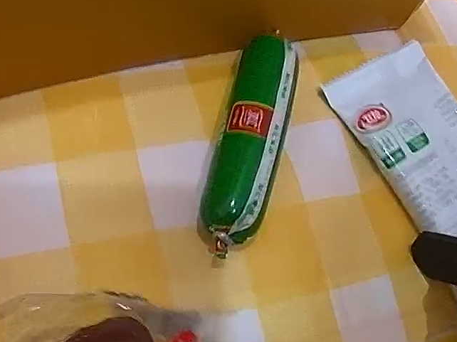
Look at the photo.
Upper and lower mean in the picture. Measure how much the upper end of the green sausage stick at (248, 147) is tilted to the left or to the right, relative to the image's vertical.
Right by 16°
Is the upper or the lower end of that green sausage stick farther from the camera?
Upper
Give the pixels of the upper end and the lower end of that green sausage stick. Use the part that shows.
(277, 37) and (215, 256)
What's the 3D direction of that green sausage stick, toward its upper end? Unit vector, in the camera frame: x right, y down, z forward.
(0.27, -0.87, 0.41)
